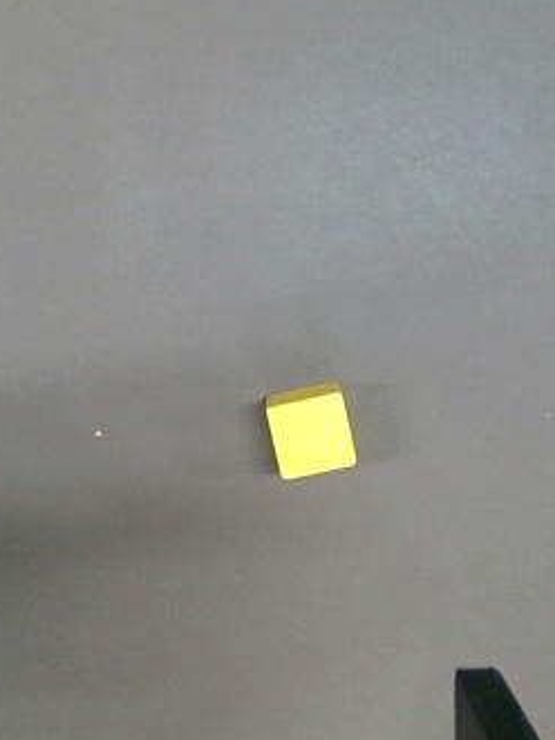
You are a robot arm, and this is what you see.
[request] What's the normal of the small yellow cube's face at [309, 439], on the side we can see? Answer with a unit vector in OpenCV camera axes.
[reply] (-0.06, 0.13, -0.99)
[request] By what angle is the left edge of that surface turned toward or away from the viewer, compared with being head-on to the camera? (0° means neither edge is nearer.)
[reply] 2 degrees away.
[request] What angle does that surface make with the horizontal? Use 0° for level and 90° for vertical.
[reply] 3 degrees.
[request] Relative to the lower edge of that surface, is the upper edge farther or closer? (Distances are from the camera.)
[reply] Closer.
